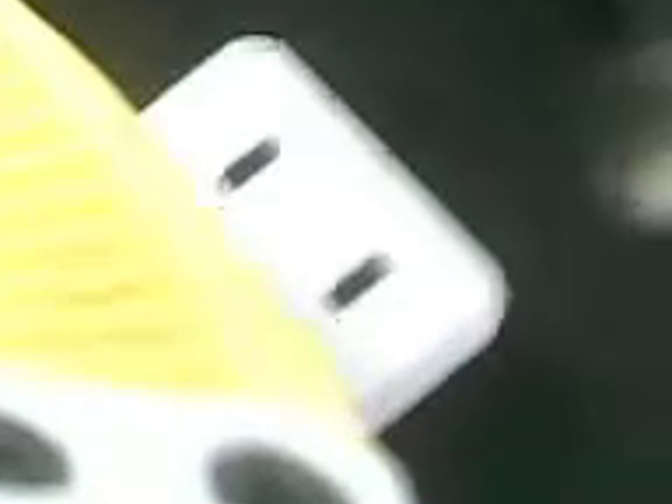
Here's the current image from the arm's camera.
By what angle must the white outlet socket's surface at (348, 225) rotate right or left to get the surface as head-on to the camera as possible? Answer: turn it 13 degrees left
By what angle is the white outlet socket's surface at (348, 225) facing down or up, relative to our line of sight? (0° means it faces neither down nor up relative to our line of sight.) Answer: 15 degrees up
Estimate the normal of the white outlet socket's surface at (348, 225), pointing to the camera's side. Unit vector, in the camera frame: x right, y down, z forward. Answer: x=0.22, y=-0.24, z=-0.95
